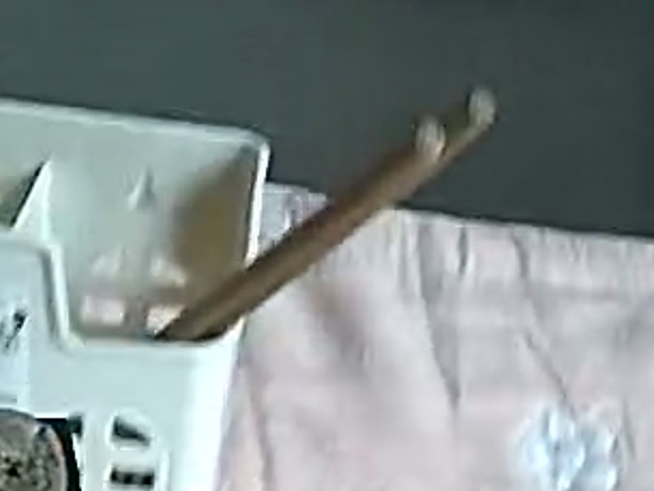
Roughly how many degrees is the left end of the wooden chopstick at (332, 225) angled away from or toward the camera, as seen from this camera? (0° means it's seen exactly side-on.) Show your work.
Ends: left (166, 347); right (494, 99)
Axis, right to left (right, down, forward): x=-0.52, y=0.38, z=0.76
Result: away from the camera by 51°
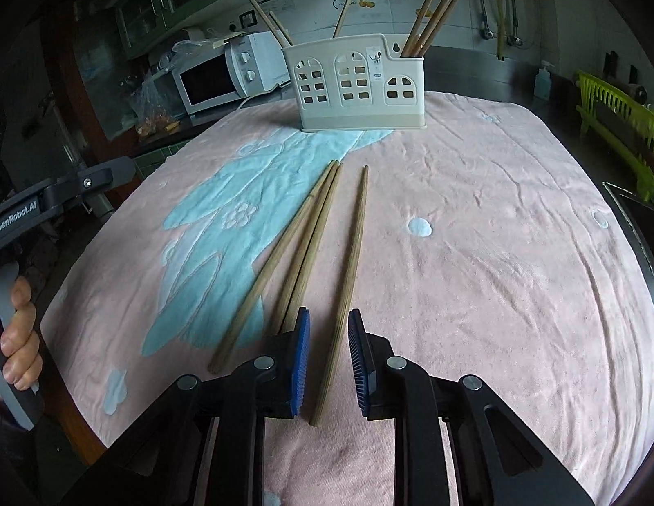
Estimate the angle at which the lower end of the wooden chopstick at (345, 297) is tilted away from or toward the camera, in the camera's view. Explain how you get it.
Ends: lower (317, 426); upper (368, 165)
Axis, upper to lower (right, down, forward): x=-0.21, y=0.77, z=-0.61
Result: toward the camera by 39°
